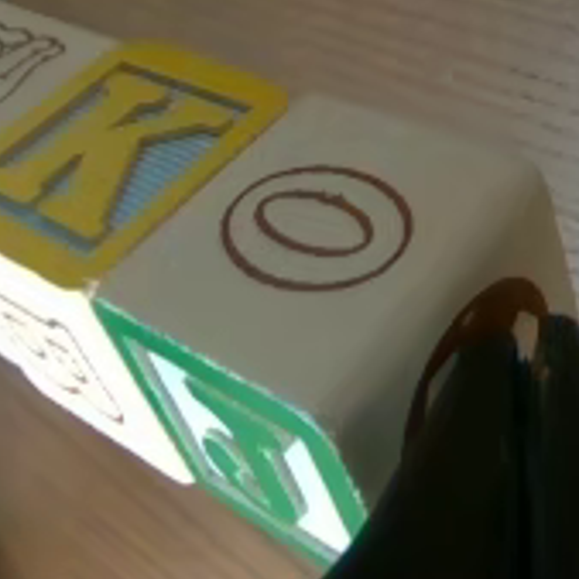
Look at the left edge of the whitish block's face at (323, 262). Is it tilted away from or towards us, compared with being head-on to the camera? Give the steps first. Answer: Normal (right, down, forward): (-0.33, -0.57, -0.75)
Result: away
